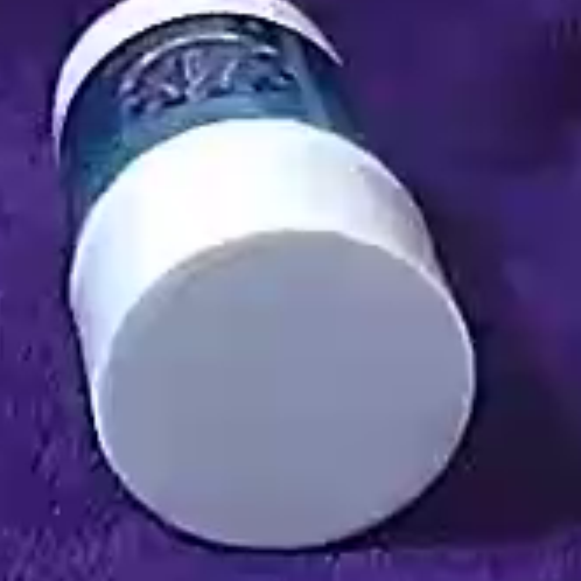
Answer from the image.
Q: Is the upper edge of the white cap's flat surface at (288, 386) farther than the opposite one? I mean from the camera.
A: no
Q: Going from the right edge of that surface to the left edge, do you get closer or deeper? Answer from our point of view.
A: closer
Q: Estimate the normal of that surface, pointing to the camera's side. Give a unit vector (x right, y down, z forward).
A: x=0.15, y=0.38, z=-0.91
